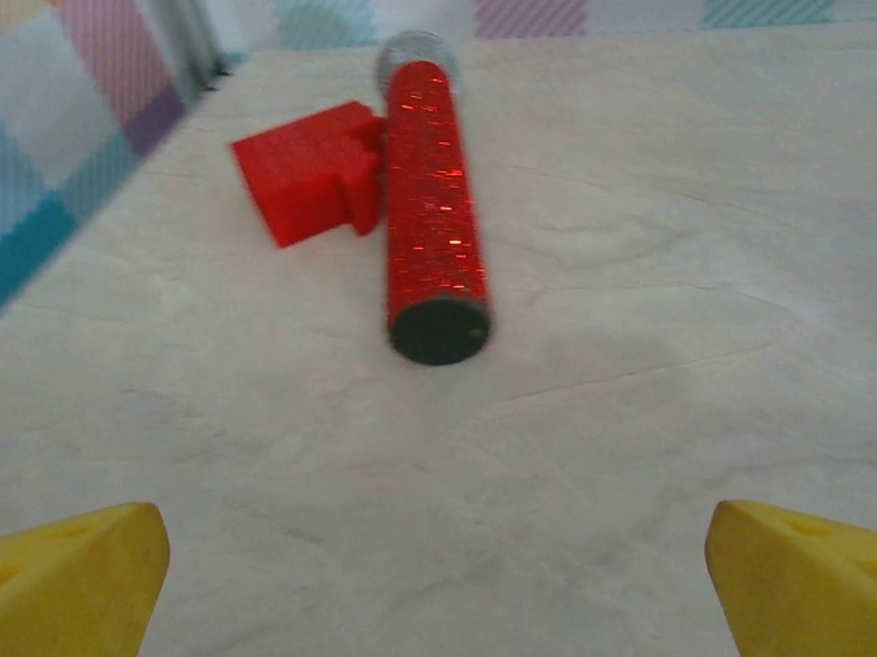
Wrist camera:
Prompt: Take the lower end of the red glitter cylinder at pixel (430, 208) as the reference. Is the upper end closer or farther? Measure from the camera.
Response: Farther.

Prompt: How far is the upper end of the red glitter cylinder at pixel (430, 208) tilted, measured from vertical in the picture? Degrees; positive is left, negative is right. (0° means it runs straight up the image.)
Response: 5

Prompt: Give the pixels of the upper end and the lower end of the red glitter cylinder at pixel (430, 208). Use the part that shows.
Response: (415, 31) and (444, 365)

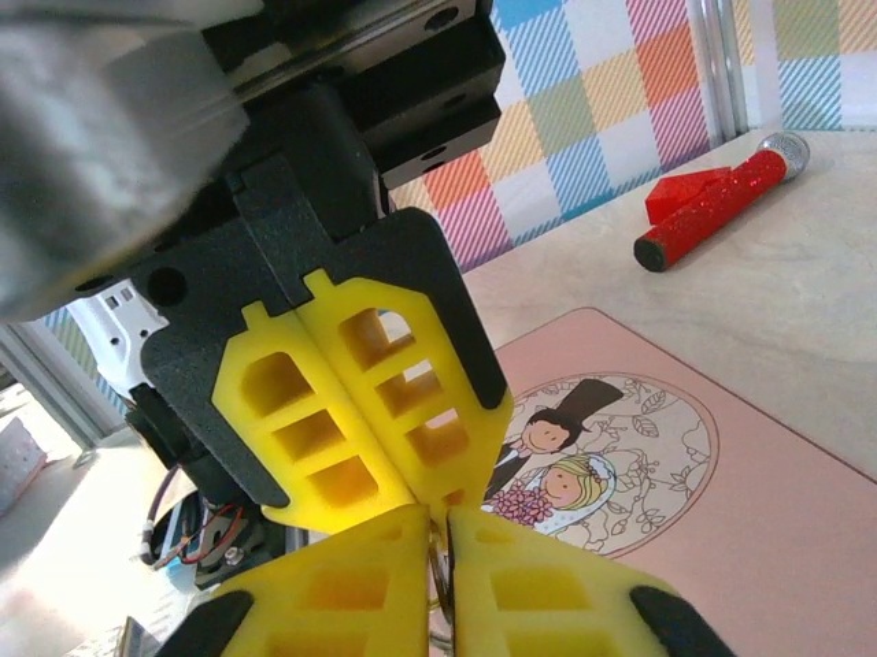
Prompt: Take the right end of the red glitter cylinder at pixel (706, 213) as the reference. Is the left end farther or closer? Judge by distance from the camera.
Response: Closer.

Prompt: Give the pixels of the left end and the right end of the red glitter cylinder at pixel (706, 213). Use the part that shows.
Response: (639, 261) and (783, 158)

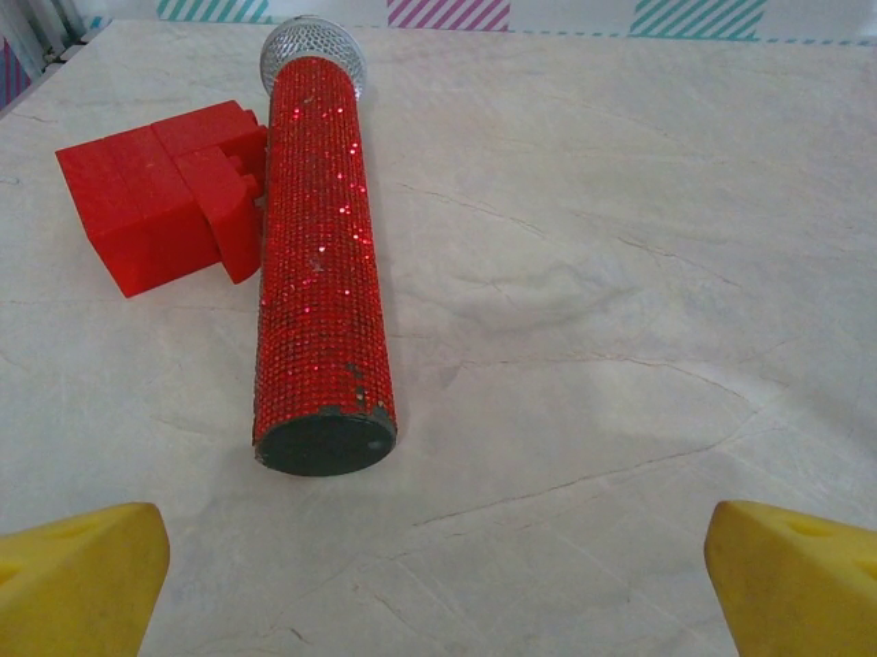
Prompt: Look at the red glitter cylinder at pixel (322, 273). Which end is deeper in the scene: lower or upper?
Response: The upper end.

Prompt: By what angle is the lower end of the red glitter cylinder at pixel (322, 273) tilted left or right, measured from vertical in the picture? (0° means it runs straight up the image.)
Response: Right by 3 degrees.

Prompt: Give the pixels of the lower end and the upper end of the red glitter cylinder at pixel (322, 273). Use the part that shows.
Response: (333, 474) and (311, 56)

